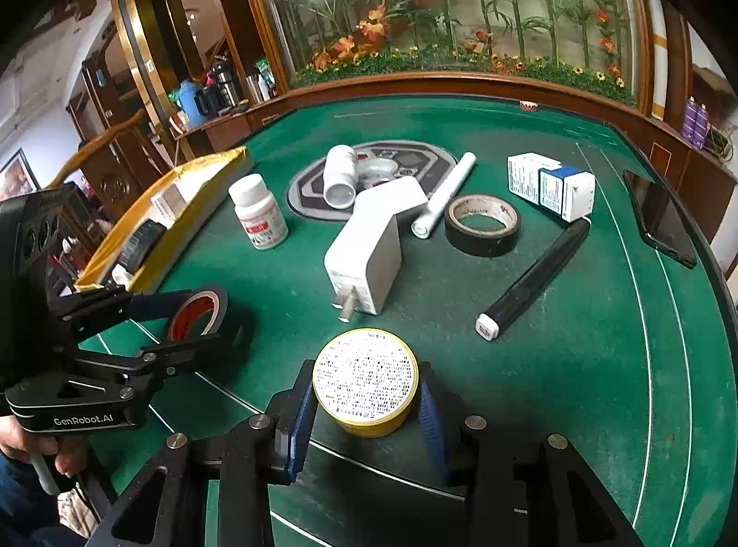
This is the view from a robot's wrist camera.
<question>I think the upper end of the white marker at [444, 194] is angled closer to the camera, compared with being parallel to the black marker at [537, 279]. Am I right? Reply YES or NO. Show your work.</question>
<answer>Ends: upper [472, 153]; lower [416, 236]
Axis, lower to upper (right, down, forward): x=0.51, y=-0.69, z=0.52
Other ends: upper [588, 218]; lower [480, 336]
Other axis, lower to upper: x=0.80, y=-0.52, z=0.30
Result: NO</answer>
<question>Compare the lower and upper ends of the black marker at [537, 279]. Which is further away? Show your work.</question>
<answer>Ends: lower [480, 336]; upper [588, 218]
Axis, upper to lower (right, down, forward): x=-0.80, y=0.52, z=-0.30
Result: Upper</answer>
